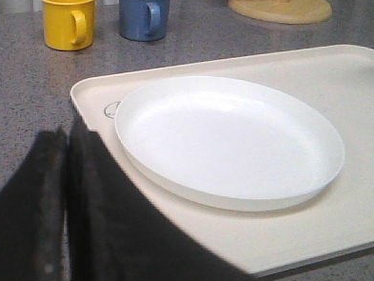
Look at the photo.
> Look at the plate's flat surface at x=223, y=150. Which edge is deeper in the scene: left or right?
Right
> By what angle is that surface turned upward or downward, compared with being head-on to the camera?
Up by 55 degrees
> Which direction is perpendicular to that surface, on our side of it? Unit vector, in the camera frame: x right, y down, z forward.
[0.08, -0.82, -0.56]
